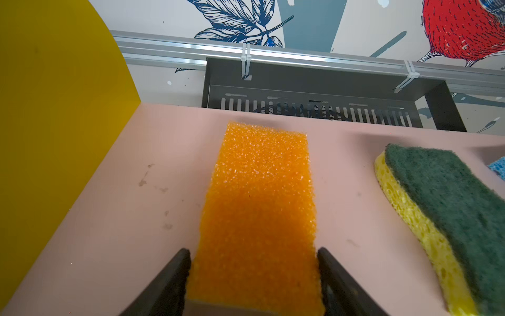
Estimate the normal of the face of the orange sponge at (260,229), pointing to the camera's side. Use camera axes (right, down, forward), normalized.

x=0.10, y=-0.67, z=-0.74

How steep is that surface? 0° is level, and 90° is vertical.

2 degrees

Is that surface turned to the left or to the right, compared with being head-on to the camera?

right

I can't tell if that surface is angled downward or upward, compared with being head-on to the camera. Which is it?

up

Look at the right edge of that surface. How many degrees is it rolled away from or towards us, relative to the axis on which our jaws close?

5 degrees away

